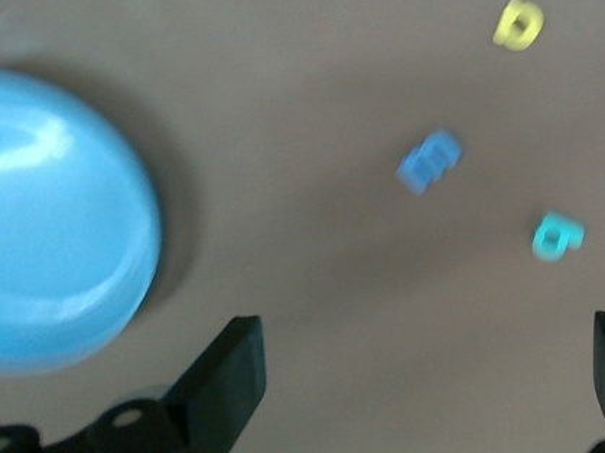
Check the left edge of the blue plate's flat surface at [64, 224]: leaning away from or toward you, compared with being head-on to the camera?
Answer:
away
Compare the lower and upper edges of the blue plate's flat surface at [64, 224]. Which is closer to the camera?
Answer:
upper
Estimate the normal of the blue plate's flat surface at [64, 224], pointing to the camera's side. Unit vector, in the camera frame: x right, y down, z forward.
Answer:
[-0.26, 0.43, -0.87]
